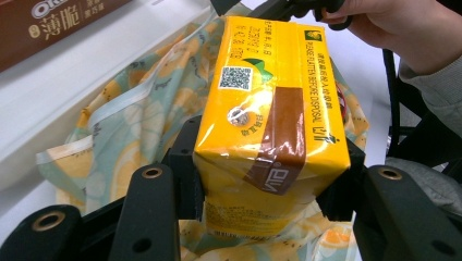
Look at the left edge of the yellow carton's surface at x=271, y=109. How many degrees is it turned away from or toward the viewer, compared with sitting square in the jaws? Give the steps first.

Normal (right, down, forward): [0.06, -0.51, -0.86]
Line between the fingertips: [1.00, 0.00, 0.00]
Result: 3° toward the viewer

